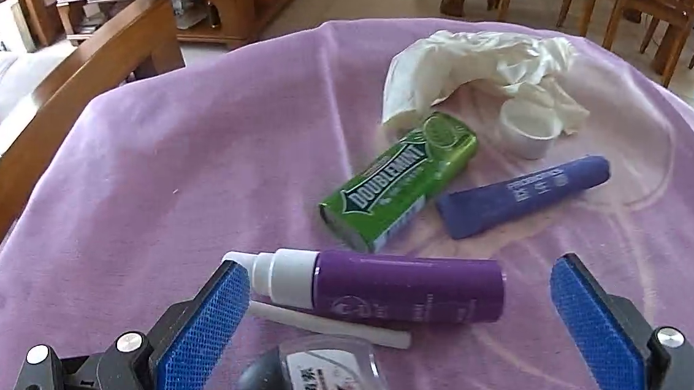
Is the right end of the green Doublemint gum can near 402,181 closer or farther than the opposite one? Farther.
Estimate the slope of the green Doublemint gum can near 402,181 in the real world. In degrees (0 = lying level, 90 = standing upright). 1°.
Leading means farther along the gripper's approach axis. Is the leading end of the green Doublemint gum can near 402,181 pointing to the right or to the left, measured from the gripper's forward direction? Right.
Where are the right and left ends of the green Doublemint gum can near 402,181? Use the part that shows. 464,122 and 338,238
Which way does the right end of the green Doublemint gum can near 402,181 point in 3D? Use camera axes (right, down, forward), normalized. [0.70, -0.60, 0.39]
